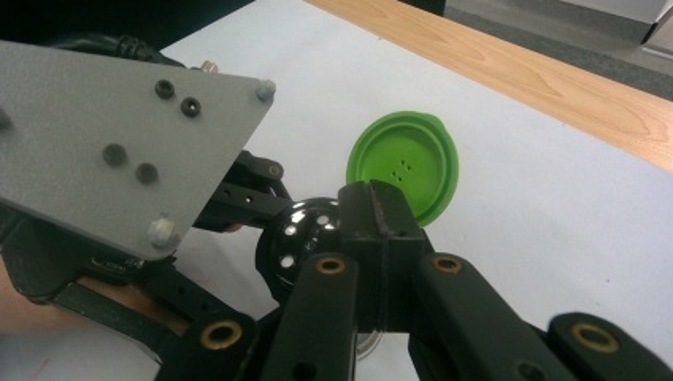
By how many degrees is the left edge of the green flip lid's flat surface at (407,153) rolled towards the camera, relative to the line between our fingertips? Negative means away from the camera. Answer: -38
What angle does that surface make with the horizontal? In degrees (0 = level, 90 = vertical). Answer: 49 degrees.
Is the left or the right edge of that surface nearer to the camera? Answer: The right edge.
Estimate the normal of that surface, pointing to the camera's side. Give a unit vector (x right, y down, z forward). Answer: (-0.61, 0.10, -0.78)
